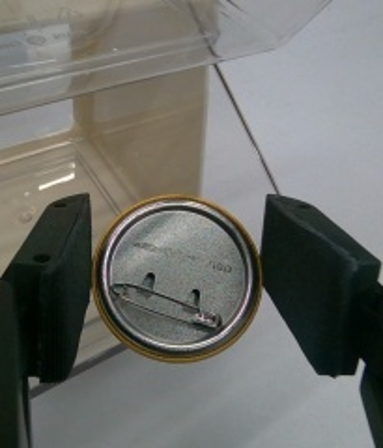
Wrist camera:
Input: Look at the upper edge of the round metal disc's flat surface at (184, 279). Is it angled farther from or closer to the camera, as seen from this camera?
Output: farther
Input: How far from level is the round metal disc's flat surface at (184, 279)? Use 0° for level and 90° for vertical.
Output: 20°
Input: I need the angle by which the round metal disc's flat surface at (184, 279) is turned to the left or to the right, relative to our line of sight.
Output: 6° right
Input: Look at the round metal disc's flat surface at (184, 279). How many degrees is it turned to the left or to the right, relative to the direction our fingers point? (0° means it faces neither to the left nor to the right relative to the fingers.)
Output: 2° right
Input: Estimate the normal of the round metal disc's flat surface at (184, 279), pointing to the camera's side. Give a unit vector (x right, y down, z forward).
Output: (0.12, -0.32, -0.94)
